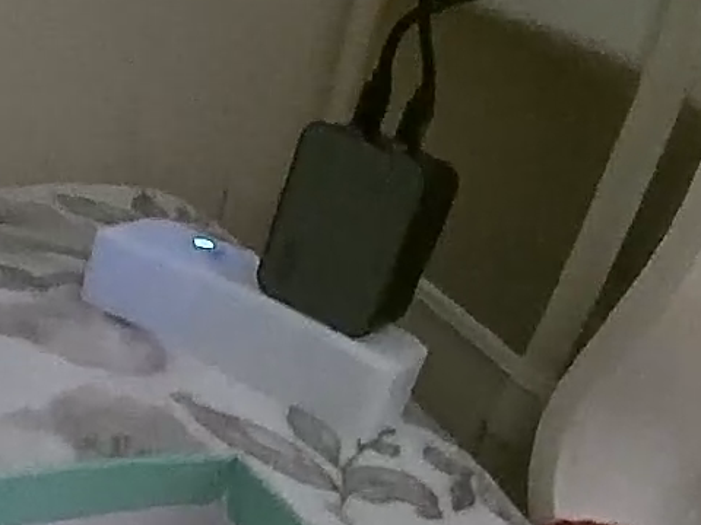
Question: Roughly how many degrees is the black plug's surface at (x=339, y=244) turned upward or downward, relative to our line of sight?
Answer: down by 8°

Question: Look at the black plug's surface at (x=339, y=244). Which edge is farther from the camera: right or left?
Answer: left

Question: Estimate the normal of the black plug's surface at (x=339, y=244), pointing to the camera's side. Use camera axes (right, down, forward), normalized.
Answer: x=-0.34, y=0.14, z=-0.93

